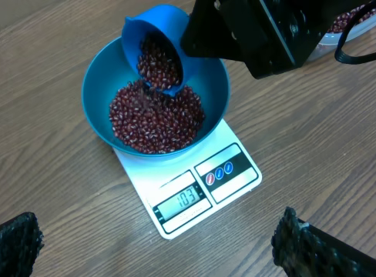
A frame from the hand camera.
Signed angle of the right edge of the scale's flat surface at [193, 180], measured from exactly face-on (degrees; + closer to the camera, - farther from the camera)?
-6
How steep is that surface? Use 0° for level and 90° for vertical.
5 degrees
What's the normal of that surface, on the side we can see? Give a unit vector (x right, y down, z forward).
(0.08, -0.28, -0.96)
